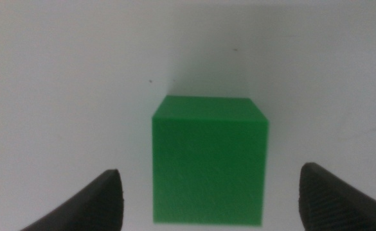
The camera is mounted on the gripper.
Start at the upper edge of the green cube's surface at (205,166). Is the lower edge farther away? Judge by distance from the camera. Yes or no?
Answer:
yes
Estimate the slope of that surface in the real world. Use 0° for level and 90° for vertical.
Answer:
3°
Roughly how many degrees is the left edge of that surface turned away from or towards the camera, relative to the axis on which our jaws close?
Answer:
0°
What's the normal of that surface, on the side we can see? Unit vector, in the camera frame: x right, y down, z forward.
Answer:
x=-0.06, y=0.26, z=-0.96
